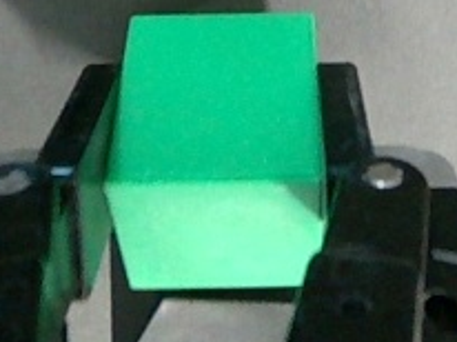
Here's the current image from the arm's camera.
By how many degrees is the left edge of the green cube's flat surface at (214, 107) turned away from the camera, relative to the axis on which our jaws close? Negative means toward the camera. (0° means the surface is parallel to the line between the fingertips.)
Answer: -1
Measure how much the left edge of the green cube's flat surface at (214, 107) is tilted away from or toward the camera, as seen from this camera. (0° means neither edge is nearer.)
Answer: Away from the camera by 4°.
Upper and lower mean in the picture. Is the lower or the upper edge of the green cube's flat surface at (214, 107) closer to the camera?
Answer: The lower edge.
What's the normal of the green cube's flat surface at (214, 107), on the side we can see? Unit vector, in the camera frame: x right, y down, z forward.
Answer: (-0.04, -0.53, -0.84)
